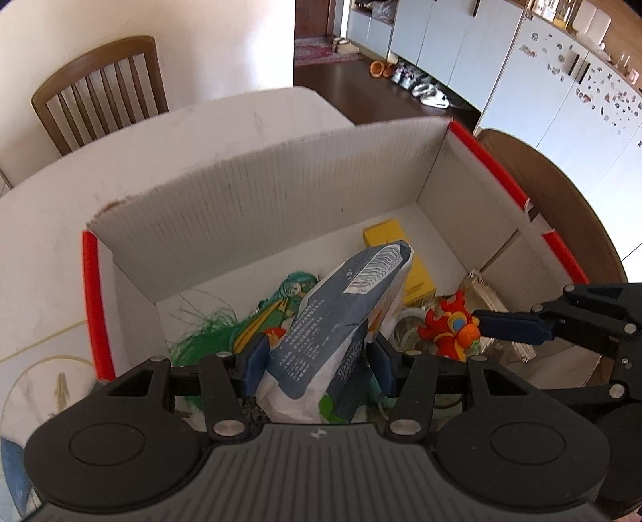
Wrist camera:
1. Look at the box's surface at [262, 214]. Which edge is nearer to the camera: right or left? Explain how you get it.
Normal (right, down, forward): x=0.46, y=0.76, z=-0.47
Result: Left.
